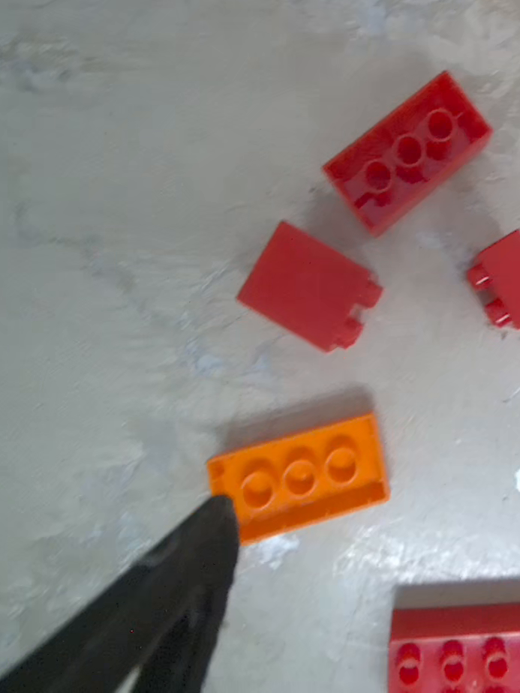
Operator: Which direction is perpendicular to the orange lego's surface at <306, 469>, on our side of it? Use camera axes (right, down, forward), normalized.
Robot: x=-0.28, y=0.02, z=-0.96
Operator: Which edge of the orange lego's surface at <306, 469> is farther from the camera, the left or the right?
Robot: left
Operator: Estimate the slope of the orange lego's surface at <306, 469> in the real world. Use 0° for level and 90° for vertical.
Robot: 4 deg
